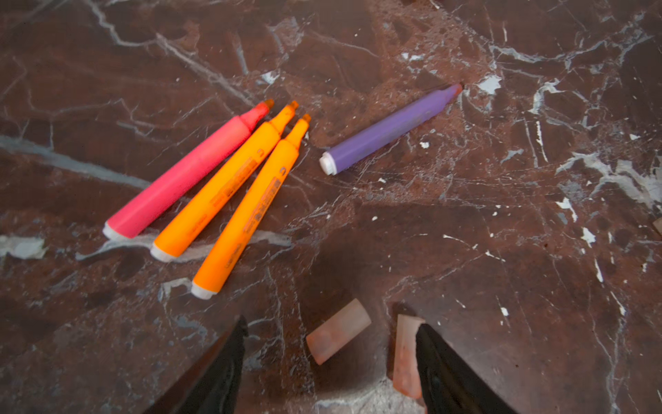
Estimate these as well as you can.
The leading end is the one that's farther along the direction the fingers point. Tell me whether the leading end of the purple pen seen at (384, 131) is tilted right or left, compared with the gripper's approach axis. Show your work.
Ends: right (461, 85); left (322, 168)
Axis, left to right (right, down, forward): [0.85, -0.50, 0.18]
Fingers: [-0.02, -0.45, 0.89]
Result: Right.

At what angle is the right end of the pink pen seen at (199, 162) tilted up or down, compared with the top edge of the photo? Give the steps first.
Ends: right (273, 101); left (109, 238)
Result: 40 deg up.

